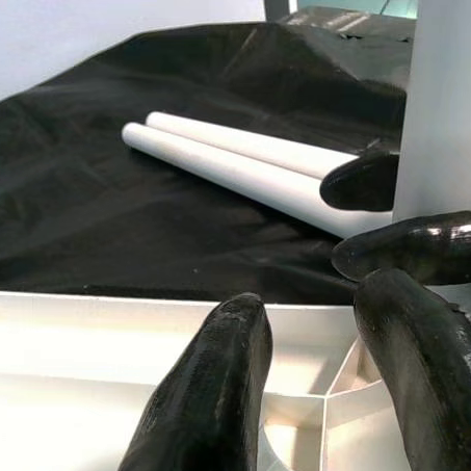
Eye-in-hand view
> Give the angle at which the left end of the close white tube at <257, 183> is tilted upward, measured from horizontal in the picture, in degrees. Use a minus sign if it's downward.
24
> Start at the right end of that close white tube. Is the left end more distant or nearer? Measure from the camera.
more distant
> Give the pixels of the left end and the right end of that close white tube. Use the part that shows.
<124, 125> and <382, 239>
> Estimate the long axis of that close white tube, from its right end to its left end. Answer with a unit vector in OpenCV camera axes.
[-0.68, -0.38, 0.63]
